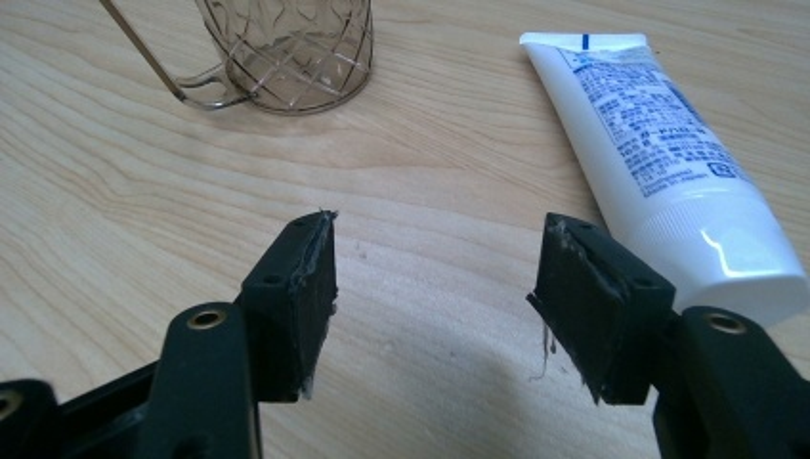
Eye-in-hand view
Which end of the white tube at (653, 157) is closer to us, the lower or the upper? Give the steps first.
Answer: Ends: upper (552, 10); lower (769, 324)
Axis, lower to upper (right, down, forward): (-0.01, -0.73, 0.68)
Result: The lower end.
